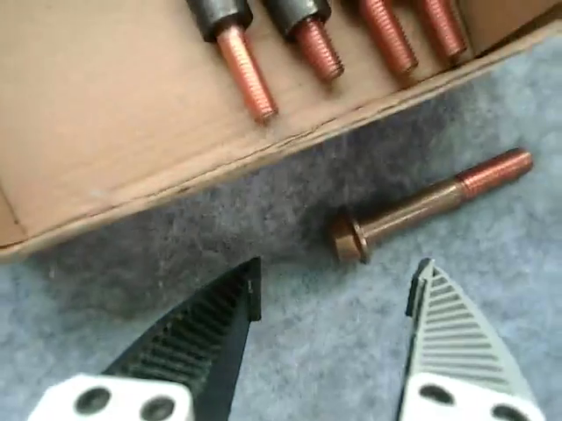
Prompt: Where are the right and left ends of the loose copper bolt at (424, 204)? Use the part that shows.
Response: (530, 153) and (333, 247)

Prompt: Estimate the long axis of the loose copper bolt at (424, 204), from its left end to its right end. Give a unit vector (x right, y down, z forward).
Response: [0.90, -0.42, 0.10]

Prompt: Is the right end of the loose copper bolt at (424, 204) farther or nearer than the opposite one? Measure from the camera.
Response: farther

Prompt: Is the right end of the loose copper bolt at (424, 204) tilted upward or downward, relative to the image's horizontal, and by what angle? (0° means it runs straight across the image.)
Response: 25 degrees upward

